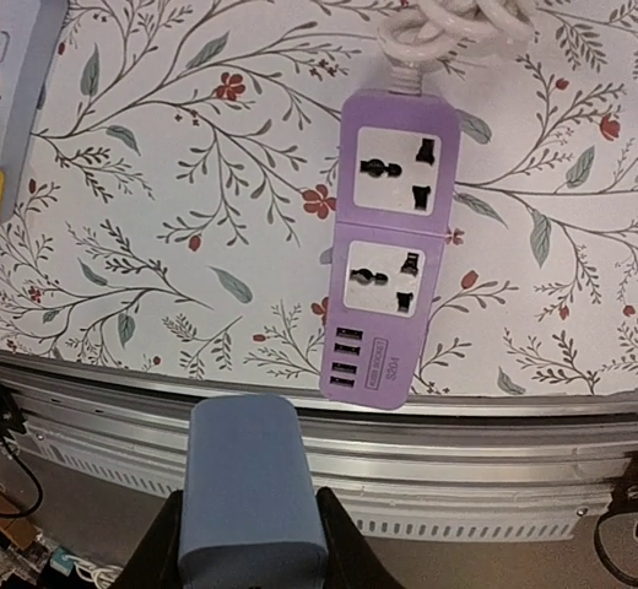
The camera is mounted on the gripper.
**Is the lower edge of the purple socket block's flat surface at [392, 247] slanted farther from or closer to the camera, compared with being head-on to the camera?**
farther

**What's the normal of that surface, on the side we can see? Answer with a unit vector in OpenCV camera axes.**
(-0.19, 0.47, -0.86)

